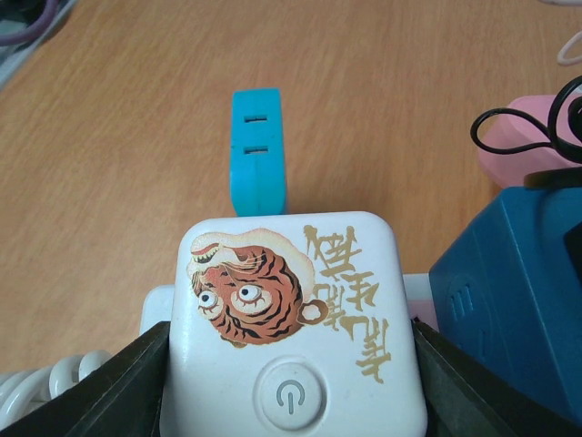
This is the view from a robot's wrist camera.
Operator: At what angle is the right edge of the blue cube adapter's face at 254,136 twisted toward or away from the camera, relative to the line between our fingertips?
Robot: toward by 2°
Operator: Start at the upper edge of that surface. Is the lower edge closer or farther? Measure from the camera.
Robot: closer
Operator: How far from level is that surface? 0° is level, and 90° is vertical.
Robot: 3°
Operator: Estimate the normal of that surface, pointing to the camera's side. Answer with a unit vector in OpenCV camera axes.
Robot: [-0.04, -0.49, -0.87]
